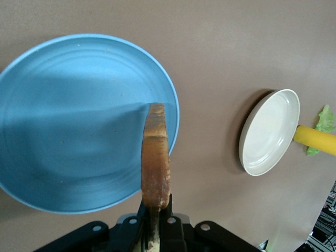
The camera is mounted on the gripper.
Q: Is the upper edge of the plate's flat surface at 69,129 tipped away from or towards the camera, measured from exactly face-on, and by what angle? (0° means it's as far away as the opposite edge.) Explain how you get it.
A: Normal (right, down, forward): [0.56, 0.31, -0.77]
Result: Towards the camera by 19°
